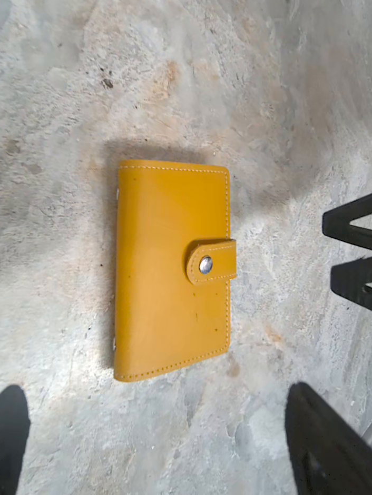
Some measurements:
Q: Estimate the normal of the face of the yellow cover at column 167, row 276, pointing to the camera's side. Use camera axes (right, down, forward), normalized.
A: (0.60, 0.11, -0.79)
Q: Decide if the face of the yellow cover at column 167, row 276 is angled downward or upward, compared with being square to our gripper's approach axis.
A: up
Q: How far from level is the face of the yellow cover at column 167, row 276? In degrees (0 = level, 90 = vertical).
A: 2 degrees
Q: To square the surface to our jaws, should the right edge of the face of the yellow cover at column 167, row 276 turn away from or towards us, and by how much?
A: turn it towards us by 31 degrees
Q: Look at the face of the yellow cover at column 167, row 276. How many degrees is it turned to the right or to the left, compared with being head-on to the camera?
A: right by 35 degrees
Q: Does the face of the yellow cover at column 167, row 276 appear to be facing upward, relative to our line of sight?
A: no
